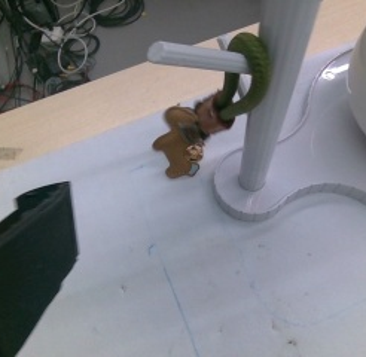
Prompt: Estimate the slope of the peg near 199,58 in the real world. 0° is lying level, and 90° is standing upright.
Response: 35°

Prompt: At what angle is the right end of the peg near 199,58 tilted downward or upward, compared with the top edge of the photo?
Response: 8° down

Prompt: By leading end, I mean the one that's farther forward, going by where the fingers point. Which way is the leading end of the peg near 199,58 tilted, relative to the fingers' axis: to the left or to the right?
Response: right

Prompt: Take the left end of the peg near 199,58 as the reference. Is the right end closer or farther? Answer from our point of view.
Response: farther

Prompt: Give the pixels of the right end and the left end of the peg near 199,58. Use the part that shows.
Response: 250,65 and 147,51

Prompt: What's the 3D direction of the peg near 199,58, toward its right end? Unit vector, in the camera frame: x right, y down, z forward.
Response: x=0.78, y=-0.14, z=0.61

